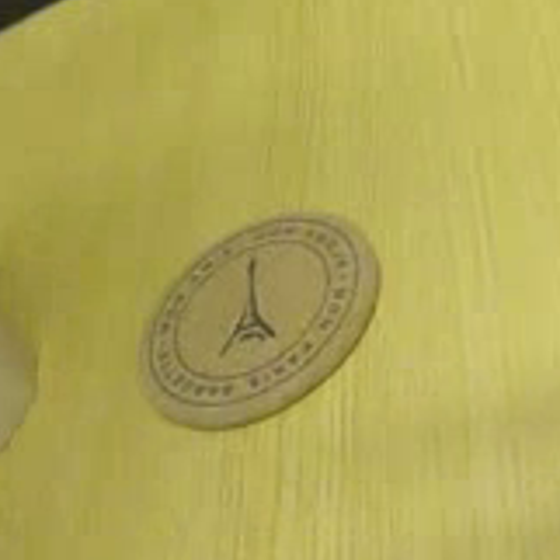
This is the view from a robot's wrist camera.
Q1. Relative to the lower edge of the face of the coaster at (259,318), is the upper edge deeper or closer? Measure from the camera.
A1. Deeper

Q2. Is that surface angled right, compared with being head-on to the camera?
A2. No

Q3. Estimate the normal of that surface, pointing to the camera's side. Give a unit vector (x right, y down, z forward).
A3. [-0.52, -0.61, -0.60]

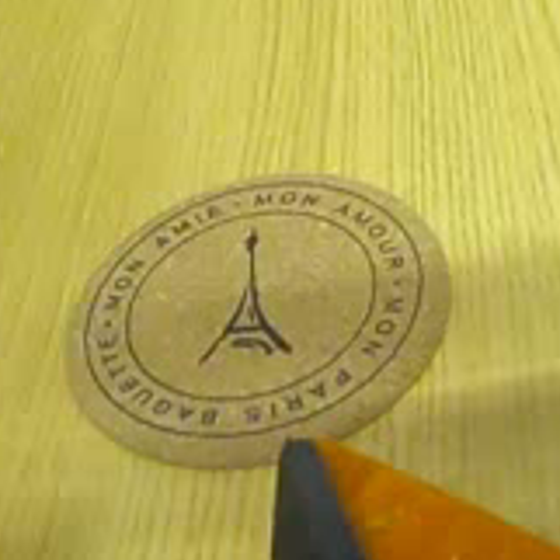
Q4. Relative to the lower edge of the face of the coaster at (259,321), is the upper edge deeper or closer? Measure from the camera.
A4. Deeper

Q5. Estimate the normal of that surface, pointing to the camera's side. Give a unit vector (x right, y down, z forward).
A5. [-0.30, -0.60, -0.74]

